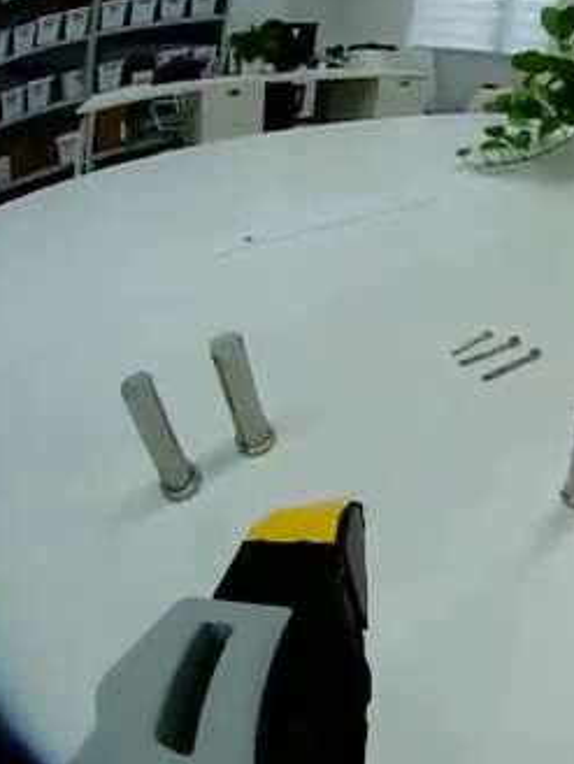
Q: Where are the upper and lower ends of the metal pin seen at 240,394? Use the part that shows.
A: 223,332 and 261,454
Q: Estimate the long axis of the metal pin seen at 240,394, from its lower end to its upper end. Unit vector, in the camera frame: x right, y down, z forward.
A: x=-0.19, y=-0.79, z=-0.59
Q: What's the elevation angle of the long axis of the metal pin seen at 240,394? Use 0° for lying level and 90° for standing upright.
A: 89 deg
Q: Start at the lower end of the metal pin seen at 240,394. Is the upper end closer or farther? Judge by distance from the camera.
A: closer
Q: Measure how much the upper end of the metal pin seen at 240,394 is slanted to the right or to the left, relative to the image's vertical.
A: left by 17 deg
